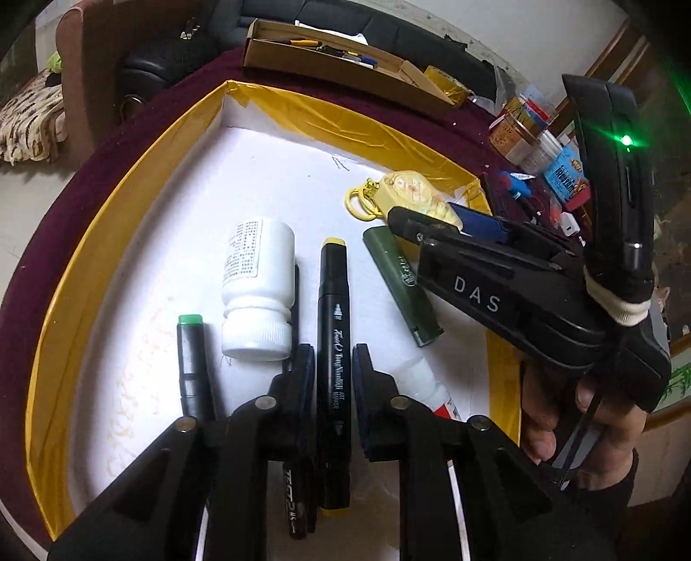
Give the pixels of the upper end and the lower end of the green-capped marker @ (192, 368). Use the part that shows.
(188, 314) and (200, 422)
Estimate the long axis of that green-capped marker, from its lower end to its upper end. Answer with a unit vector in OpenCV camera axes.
[-0.25, -0.89, 0.38]
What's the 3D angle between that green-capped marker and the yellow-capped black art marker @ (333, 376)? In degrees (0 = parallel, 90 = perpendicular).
14°
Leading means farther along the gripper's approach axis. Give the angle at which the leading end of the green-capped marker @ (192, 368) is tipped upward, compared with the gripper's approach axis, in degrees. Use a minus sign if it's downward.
52
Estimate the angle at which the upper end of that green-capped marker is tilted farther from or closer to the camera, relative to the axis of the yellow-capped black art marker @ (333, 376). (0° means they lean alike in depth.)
Farther from the camera by 3°
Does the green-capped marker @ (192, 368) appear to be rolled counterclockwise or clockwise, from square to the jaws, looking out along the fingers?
Counterclockwise
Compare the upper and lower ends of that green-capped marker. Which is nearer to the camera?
The lower end
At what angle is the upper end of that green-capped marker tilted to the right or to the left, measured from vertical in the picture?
To the left by 7°
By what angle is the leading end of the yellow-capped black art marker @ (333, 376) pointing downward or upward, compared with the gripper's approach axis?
Upward by 48°
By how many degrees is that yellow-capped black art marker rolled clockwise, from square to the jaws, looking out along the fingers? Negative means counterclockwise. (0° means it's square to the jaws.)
0
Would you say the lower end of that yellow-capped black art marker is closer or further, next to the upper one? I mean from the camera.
Closer
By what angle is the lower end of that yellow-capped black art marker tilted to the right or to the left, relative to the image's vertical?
0°
